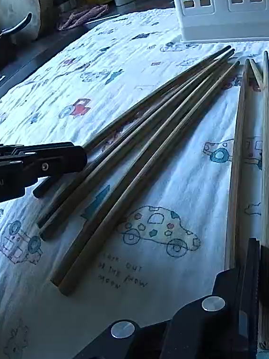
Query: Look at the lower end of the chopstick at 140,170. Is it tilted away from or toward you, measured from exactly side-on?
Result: Toward me.
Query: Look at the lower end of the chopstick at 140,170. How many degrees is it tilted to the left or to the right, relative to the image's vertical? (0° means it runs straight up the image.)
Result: 37 degrees to the left.
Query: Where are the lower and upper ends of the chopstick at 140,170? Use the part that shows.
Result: 59,291 and 236,59
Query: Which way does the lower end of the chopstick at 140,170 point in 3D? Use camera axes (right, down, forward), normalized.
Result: [-0.56, 0.72, -0.42]
